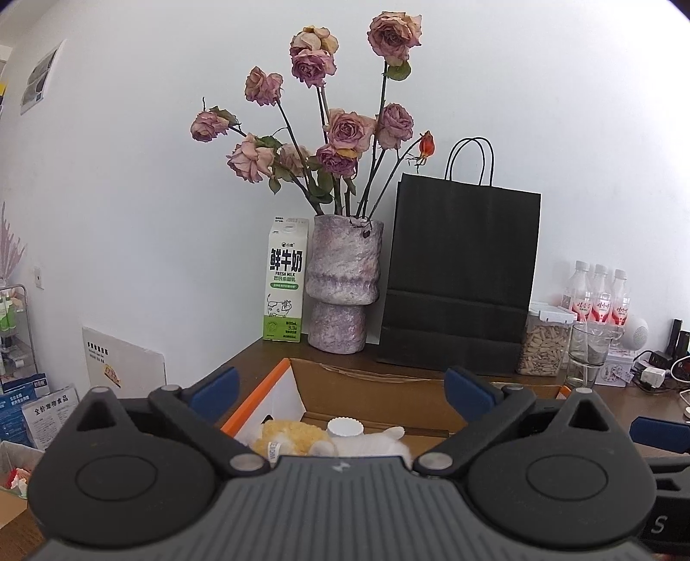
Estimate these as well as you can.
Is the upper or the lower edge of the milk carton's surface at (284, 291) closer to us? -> Upper.
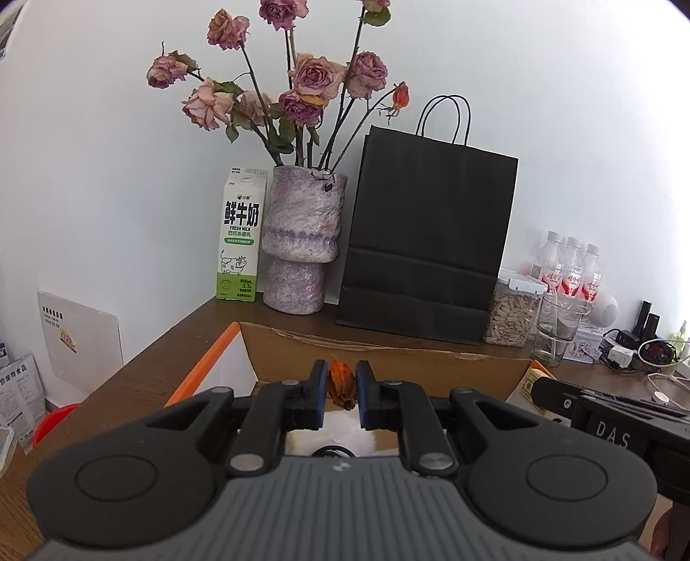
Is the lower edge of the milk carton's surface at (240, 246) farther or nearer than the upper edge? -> Farther.
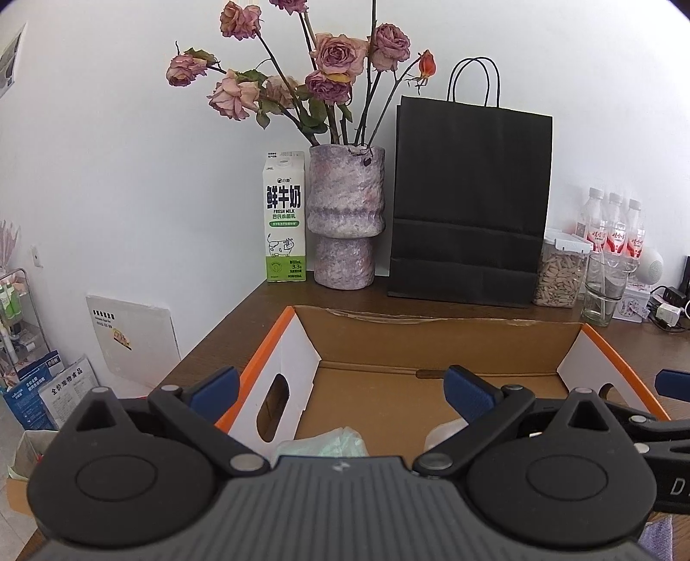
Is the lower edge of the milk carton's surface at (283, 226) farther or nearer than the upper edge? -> Farther.
